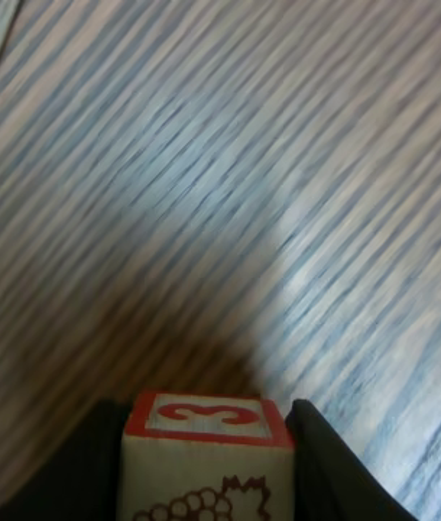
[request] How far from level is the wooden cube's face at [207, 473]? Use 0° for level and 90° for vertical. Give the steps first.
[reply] Normal (right, down, forward): (0.01, 0.02, -1.00)
Up: (0.09, 0.00, -1.00)
Result: 4 degrees
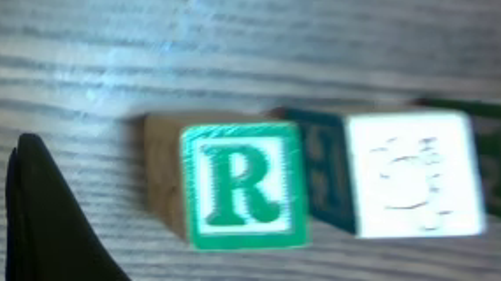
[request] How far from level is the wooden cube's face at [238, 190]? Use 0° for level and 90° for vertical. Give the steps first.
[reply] Normal (right, down, forward): (0.42, 0.10, -0.90)
Up: (0.43, 0.11, -0.90)
Result: 1 degree
